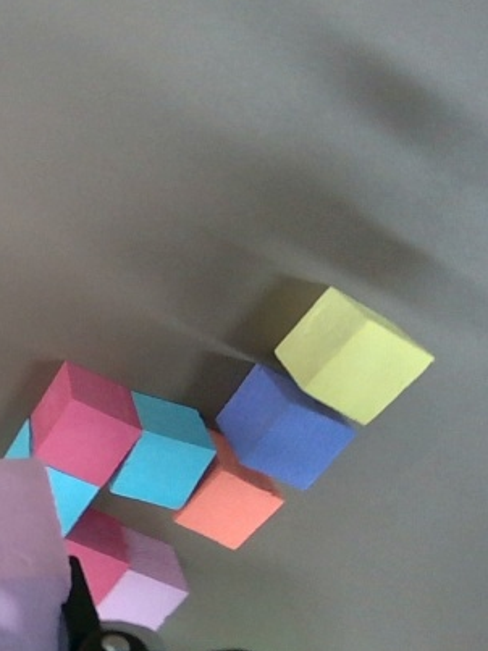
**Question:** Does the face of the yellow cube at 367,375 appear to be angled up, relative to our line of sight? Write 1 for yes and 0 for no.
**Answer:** 0

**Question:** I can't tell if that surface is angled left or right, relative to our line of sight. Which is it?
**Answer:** right

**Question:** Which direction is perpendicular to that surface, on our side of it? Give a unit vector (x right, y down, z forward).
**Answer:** (0.29, 0.42, -0.86)

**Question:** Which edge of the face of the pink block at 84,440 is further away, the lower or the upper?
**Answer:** lower

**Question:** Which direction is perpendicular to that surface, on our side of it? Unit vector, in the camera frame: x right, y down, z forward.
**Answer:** (0.31, 0.41, -0.86)

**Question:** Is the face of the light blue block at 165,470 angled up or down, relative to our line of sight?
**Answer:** down

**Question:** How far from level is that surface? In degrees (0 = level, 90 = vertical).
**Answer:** 1°

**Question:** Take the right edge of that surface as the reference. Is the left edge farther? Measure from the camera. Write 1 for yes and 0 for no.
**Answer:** 0

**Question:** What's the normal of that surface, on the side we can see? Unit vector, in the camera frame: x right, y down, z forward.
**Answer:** (0.31, 0.41, -0.86)

